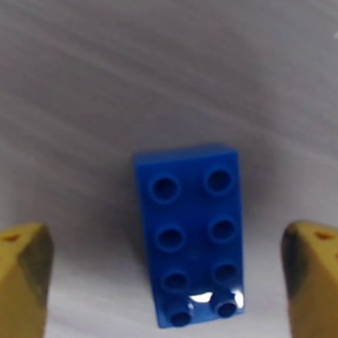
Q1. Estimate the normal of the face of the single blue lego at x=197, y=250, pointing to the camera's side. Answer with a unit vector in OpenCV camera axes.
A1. x=0.15, y=0.16, z=-0.98

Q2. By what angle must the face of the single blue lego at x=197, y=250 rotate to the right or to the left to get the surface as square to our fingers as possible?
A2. Turn it left by 8 deg.

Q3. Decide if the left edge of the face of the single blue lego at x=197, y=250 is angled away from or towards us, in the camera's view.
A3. Towards.

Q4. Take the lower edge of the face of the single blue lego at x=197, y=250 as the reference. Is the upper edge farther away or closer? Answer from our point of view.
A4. Closer.

